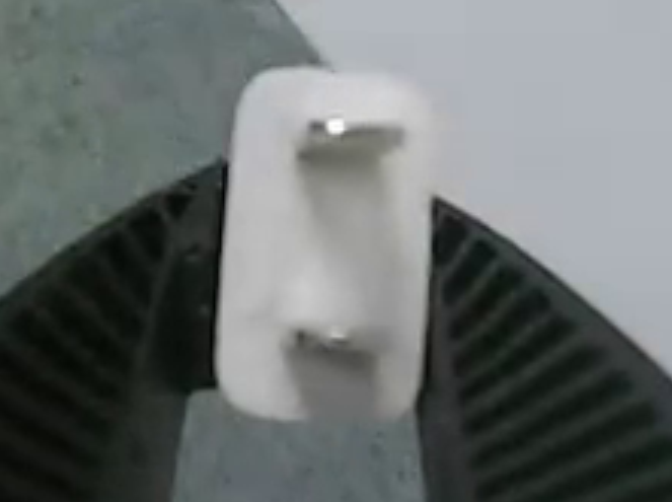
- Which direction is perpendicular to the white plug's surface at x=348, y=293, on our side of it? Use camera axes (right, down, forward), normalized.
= [0.11, -0.38, -0.92]
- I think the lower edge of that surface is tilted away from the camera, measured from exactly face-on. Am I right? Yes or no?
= No
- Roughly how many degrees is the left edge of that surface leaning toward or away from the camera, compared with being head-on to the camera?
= Toward the camera by 7°
